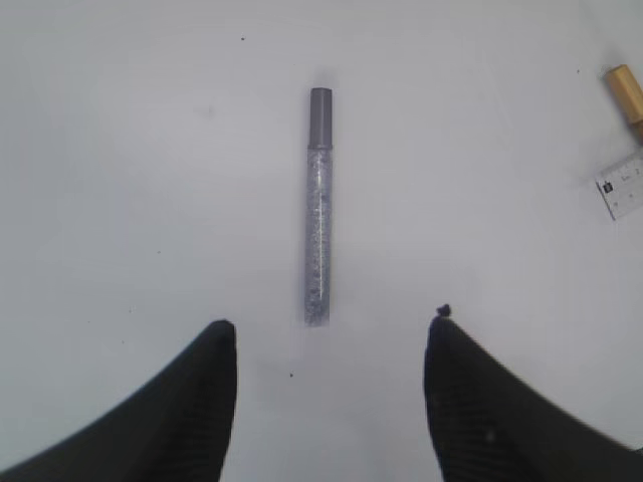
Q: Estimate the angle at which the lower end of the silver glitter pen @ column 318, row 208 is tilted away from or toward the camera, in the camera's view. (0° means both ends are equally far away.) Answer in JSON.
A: {"direction": "away", "degrees": 1}
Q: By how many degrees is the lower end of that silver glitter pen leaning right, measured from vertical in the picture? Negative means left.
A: -1
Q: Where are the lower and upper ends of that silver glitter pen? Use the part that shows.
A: column 316, row 325 and column 321, row 88
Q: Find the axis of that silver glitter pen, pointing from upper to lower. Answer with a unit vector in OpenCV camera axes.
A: [-0.02, 1.00, 0.08]
